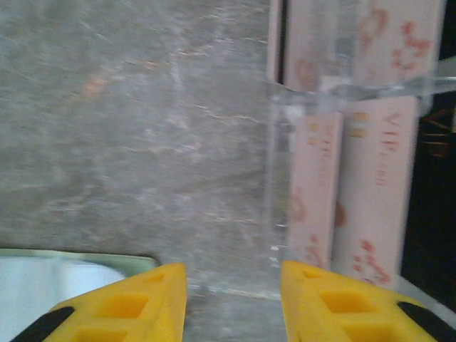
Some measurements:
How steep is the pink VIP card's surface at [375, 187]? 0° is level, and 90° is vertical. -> 56 degrees
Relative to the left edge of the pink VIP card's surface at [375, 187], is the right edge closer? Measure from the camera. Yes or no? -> Yes
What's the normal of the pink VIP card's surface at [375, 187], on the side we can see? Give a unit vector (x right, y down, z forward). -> x=-0.89, y=-0.05, z=-0.45
